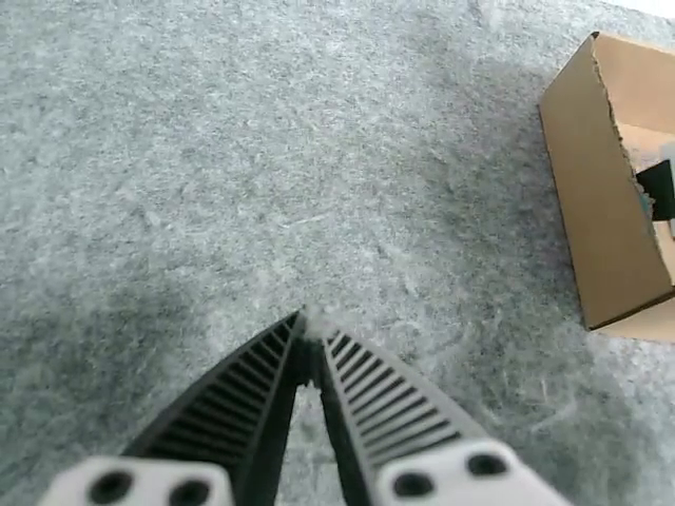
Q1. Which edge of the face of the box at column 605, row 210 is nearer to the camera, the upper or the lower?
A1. The lower edge.

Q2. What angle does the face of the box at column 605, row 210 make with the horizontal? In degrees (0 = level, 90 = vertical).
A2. 88 degrees.

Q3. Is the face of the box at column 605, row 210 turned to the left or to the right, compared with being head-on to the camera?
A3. To the left.

